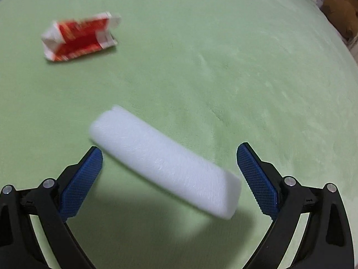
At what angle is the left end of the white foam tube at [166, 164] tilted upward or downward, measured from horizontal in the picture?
31° up
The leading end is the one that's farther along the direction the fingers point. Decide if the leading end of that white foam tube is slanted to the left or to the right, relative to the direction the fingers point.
Left
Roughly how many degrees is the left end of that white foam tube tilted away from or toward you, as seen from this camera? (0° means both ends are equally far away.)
2° toward
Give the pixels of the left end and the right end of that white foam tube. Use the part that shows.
[97, 116] and [240, 203]
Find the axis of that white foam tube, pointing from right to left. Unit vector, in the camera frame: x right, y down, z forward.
(-0.85, -0.52, 0.01)
